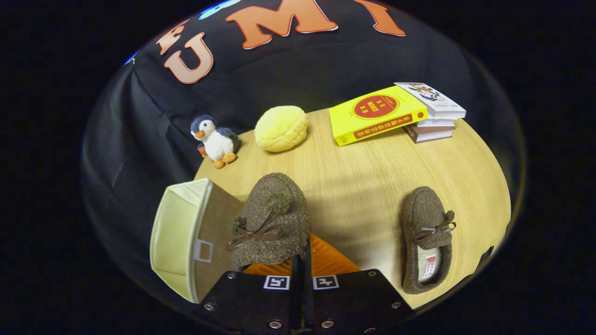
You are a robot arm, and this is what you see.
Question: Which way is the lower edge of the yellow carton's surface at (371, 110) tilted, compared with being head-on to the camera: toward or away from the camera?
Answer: toward the camera

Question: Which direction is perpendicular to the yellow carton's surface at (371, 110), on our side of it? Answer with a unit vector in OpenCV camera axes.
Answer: [-0.59, -0.52, -0.62]

